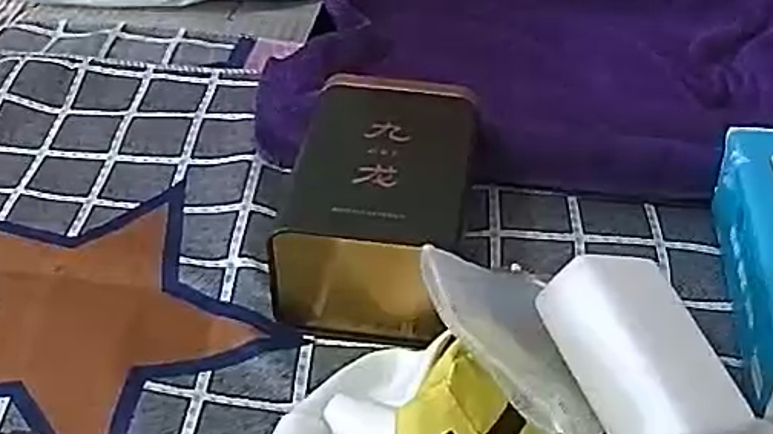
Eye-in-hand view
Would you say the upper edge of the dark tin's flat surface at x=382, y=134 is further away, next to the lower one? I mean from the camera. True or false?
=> True.
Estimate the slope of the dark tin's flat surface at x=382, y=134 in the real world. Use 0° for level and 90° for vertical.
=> 1°.
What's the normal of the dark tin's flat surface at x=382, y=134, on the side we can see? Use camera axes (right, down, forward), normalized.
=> [0.01, -0.74, -0.67]
